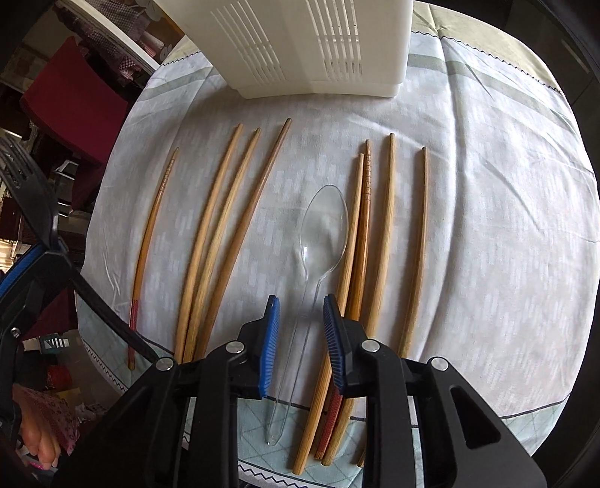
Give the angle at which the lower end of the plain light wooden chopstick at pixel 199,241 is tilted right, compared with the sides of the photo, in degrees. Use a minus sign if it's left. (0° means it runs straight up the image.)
-15
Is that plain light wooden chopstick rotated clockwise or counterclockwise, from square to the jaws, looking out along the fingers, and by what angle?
Clockwise by 16 degrees.
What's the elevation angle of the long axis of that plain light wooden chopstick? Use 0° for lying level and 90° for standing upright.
0 degrees.
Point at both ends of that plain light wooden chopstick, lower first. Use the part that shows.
177,363 and 240,123
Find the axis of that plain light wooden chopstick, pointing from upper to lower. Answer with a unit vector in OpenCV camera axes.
[-0.26, 0.96, -0.07]
